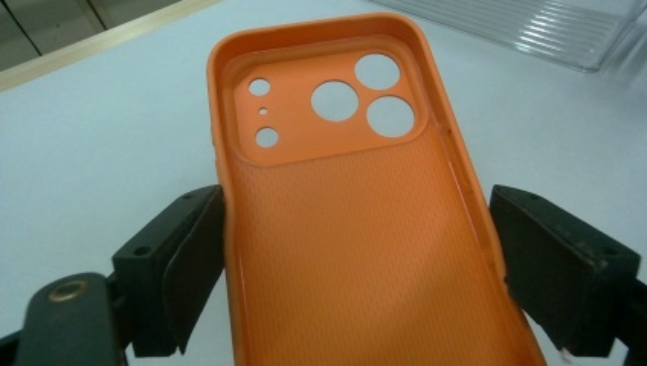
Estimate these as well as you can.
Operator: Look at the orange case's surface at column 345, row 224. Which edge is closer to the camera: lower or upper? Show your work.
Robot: Normal (right, down, forward): [-0.01, -0.33, -0.94]
Result: lower
